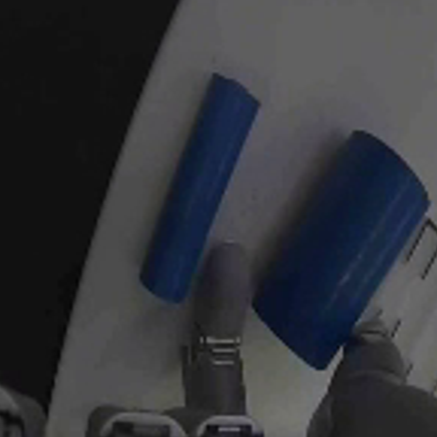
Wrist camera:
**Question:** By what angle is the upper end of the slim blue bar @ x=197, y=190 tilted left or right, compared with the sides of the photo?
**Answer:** 20 deg right

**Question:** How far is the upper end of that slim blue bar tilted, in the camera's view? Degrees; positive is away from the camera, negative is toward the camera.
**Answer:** -7

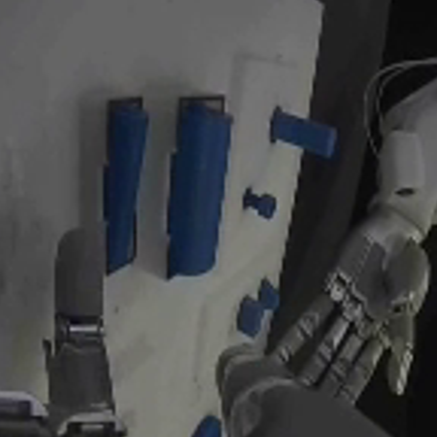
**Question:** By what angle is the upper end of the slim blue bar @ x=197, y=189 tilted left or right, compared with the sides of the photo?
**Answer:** 6 deg right

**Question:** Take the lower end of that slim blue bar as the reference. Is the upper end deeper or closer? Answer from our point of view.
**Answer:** closer

